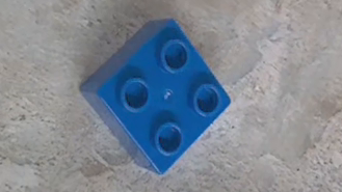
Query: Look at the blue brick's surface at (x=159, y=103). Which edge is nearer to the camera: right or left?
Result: left
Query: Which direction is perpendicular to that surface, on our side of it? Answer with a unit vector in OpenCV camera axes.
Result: (0.35, 0.05, -0.94)
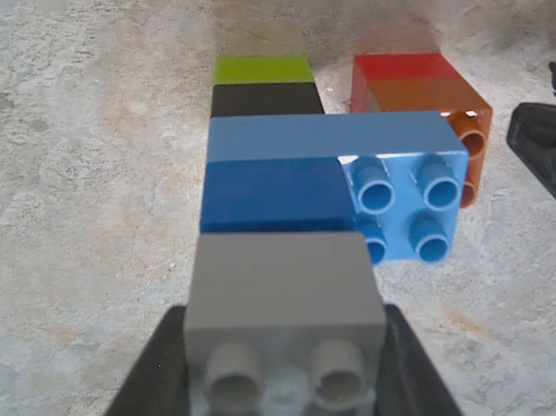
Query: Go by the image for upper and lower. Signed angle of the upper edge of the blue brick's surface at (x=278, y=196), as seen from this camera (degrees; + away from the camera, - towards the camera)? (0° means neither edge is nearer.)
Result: 52
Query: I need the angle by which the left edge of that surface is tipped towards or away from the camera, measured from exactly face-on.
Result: 0°
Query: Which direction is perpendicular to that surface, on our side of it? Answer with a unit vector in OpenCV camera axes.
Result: (0.00, -0.78, -0.63)
